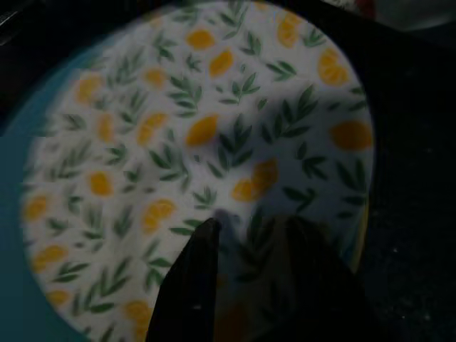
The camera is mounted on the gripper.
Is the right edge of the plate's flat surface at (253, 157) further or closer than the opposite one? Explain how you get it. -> Normal (right, down, forward): (-0.38, -0.33, -0.87)
Result: closer
